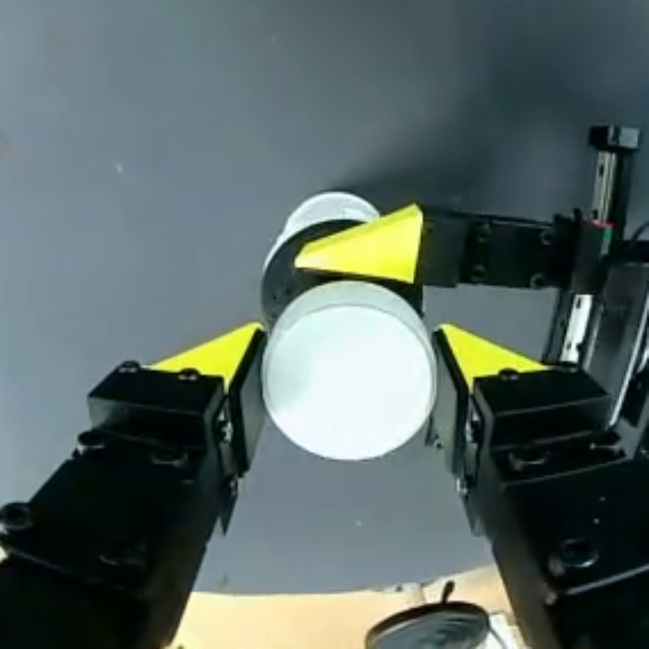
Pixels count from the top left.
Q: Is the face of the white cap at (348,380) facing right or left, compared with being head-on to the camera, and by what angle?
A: 1° left
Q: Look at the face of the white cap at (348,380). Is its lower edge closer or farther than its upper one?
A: farther
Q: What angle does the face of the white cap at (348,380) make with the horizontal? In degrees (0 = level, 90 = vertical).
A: 10°
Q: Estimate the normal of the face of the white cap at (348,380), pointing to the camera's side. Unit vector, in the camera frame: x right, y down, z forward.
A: (-0.06, 0.18, -0.98)
